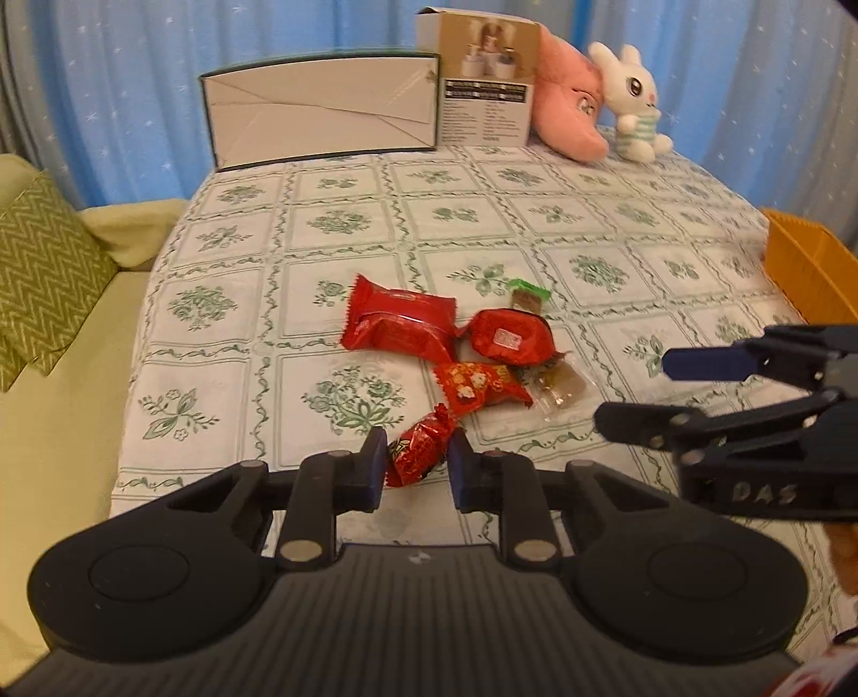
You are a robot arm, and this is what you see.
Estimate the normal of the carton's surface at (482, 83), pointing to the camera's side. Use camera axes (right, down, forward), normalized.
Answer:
(0.22, 0.71, -0.67)
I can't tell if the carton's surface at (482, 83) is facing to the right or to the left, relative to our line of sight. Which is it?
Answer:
right
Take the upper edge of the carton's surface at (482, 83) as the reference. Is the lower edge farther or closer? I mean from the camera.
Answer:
farther
